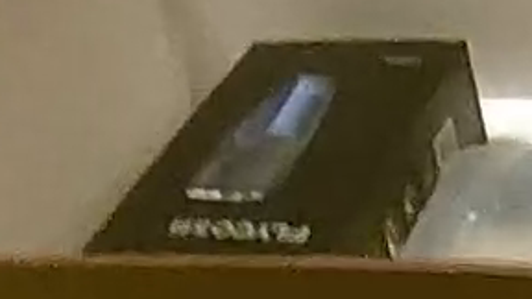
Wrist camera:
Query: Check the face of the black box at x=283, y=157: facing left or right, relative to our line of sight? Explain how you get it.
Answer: Normal (right, down, forward): (-0.24, -0.82, -0.51)
Result: left
